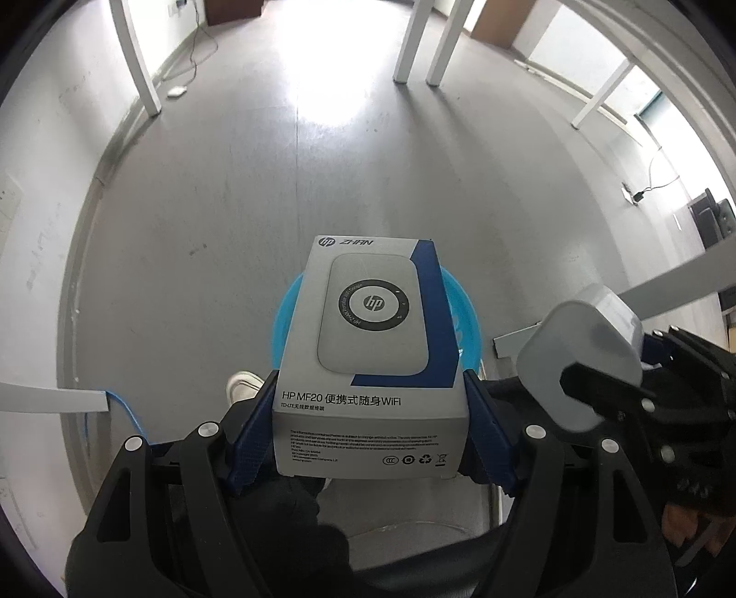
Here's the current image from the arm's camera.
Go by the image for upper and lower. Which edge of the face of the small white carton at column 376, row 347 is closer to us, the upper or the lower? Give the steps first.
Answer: Normal (right, down, forward): (0.05, -0.70, -0.72)
Result: The lower edge
